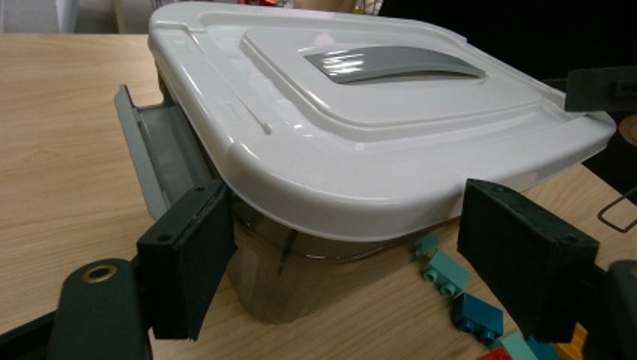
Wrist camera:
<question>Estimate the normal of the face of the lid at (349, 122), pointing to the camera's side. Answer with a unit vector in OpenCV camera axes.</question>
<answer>x=0.24, y=-0.70, z=-0.67</answer>
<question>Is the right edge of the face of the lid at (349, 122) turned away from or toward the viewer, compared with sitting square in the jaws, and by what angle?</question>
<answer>14° away</answer>
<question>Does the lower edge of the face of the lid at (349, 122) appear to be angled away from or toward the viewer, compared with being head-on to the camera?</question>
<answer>toward</answer>
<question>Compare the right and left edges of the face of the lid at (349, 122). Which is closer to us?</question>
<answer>left</answer>
